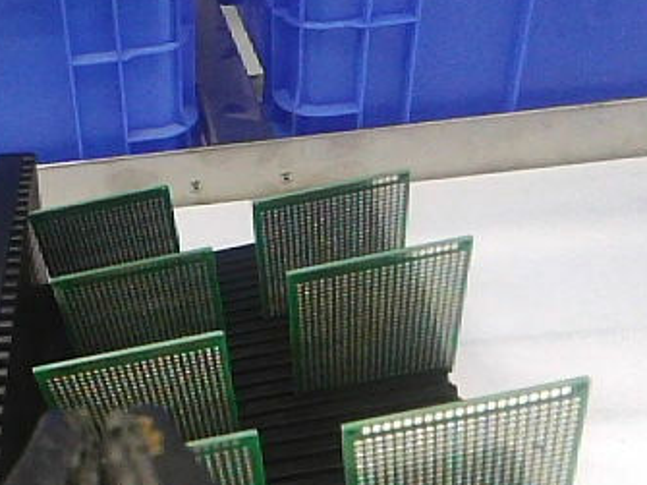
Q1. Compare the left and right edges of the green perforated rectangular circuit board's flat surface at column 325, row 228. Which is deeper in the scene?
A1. right

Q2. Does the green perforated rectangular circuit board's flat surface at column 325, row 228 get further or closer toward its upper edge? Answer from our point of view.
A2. closer

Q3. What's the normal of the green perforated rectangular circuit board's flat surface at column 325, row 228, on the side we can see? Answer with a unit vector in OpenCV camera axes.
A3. [0.29, 0.70, -0.66]

